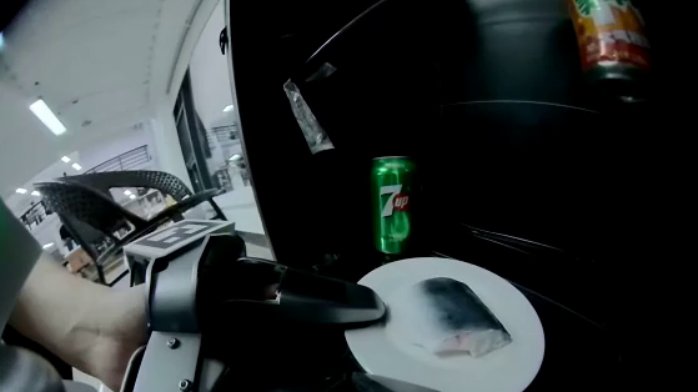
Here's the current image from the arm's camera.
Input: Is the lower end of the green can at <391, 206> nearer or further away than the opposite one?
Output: Further away
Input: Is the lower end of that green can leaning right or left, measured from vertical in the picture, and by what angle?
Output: 1 degree right
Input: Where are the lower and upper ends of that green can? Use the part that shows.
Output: <392, 254> and <390, 156>
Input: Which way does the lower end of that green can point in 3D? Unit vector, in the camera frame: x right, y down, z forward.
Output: [0.11, 0.99, 0.13]
